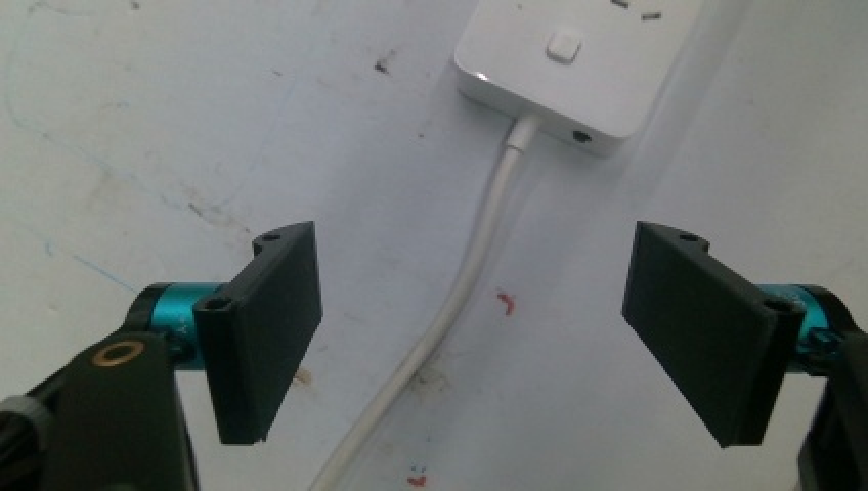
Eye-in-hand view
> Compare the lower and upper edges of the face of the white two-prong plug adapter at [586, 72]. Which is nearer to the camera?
the lower edge
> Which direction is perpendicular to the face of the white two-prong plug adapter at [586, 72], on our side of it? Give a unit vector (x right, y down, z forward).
x=-0.13, y=-0.07, z=-0.99
